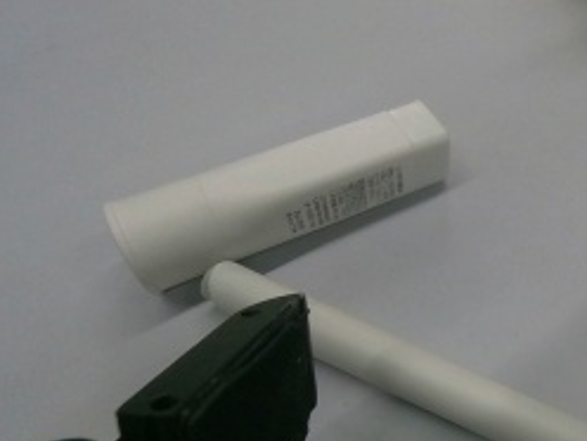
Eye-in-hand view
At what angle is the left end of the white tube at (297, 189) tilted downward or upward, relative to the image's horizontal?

down by 20 deg

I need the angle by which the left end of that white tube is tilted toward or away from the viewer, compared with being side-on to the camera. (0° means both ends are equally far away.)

toward by 10 deg

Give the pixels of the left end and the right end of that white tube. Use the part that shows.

(123, 253) and (446, 133)

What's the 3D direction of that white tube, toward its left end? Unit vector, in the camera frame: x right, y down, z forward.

x=-0.91, y=0.39, z=-0.13

